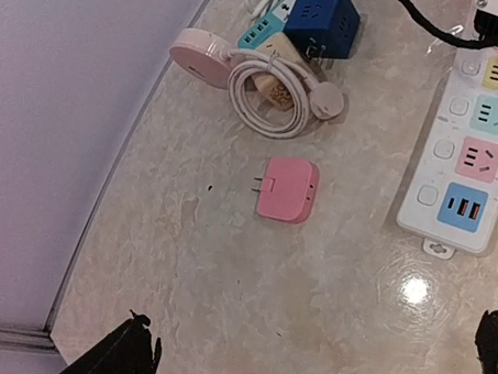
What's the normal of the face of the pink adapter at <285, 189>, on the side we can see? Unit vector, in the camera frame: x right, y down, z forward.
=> x=-0.55, y=-0.29, z=-0.78
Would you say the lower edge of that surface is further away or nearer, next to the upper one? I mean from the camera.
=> Nearer.
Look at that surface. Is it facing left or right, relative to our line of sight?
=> Left.
